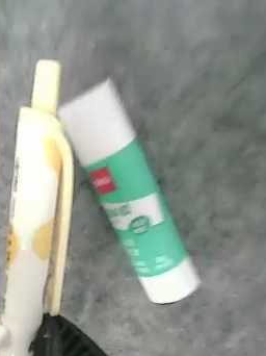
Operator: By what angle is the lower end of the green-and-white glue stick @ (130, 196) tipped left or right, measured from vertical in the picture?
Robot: Right by 26°.
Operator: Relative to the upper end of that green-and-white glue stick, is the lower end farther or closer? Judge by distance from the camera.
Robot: Farther.
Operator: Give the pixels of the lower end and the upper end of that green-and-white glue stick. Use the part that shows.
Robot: (180, 299) and (81, 94)
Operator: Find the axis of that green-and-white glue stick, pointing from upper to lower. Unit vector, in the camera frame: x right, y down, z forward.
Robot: x=0.42, y=0.87, z=0.27
